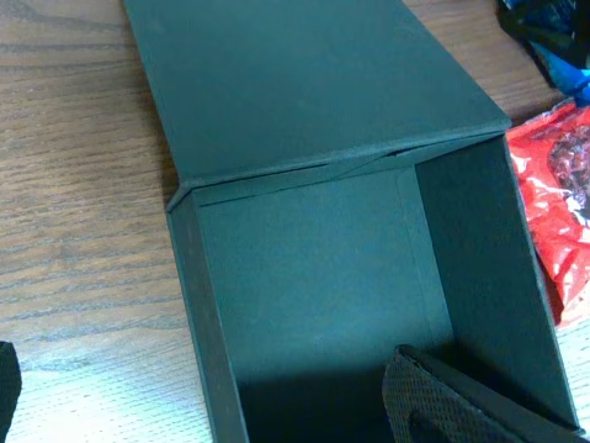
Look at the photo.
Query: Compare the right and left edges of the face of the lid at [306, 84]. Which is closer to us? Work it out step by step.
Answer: Normal (right, down, forward): [0.28, -0.53, -0.80]
Result: the left edge
